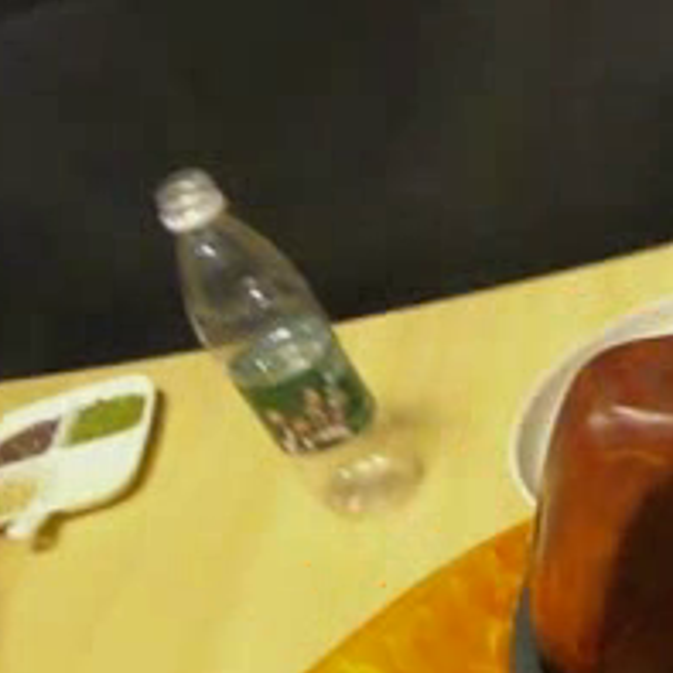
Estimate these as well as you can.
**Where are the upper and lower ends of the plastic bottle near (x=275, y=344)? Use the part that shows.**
(x=168, y=177) and (x=392, y=504)

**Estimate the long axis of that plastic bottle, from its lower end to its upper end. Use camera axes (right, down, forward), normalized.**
[-0.47, -0.81, -0.35]

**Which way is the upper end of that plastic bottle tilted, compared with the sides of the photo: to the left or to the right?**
To the left

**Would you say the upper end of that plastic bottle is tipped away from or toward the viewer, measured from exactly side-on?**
Toward the viewer

